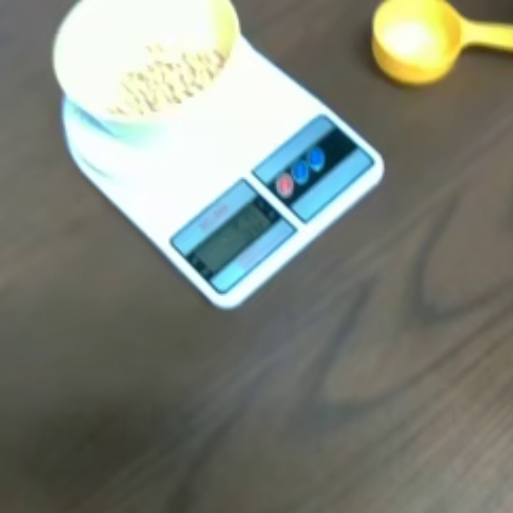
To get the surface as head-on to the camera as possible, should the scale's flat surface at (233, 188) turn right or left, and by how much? Turn it 9° right.
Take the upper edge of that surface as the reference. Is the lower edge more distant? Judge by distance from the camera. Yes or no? No.
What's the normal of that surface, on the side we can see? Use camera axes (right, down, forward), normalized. x=-0.10, y=-0.43, z=-0.90
